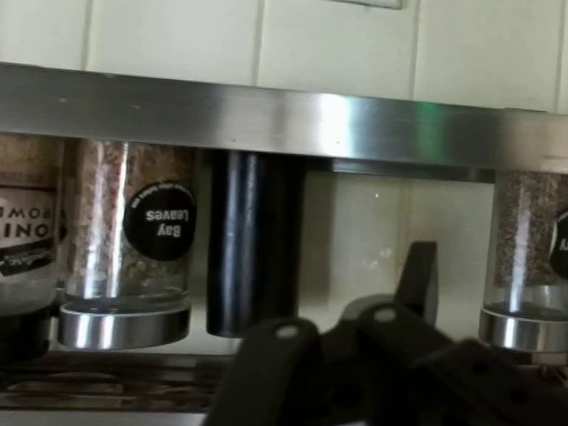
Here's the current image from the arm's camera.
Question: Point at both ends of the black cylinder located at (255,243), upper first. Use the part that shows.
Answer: (259,152) and (250,336)

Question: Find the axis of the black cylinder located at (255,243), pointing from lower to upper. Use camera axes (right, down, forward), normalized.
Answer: [0.04, -1.00, -0.04]

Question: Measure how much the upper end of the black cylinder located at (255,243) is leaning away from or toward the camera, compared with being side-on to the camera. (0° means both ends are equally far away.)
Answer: 6° toward

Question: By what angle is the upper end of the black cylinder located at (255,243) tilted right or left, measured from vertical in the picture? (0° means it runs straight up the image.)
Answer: 3° right

